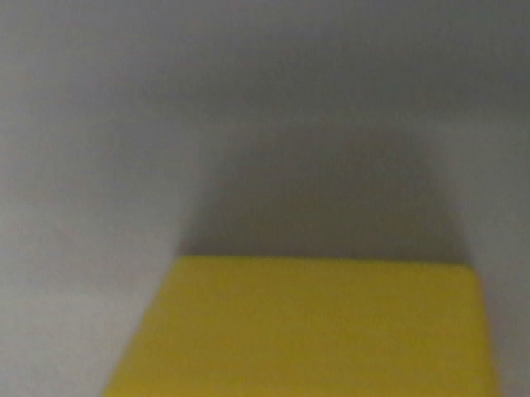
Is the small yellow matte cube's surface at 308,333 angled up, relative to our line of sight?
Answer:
Yes
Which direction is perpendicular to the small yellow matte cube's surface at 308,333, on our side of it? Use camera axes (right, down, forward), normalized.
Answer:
(-0.01, -0.95, -0.31)
